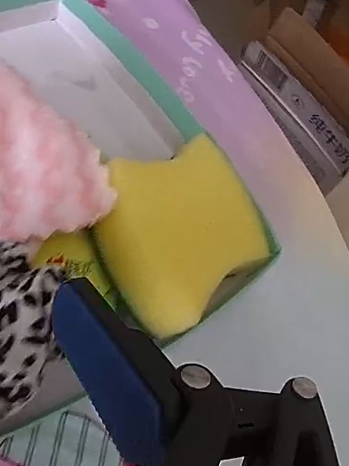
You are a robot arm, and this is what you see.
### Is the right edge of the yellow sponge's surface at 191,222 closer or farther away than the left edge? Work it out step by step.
Normal (right, down, forward): (0.65, -0.42, -0.63)
Result: farther away

